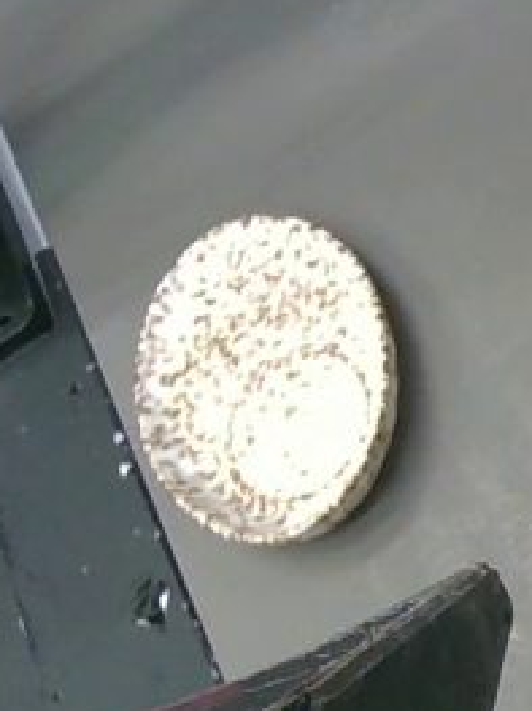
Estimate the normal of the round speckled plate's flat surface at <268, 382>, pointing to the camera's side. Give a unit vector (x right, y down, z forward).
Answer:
(-0.60, -0.43, -0.68)
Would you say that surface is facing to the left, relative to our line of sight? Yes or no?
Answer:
Yes
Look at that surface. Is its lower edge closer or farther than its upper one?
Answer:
Closer
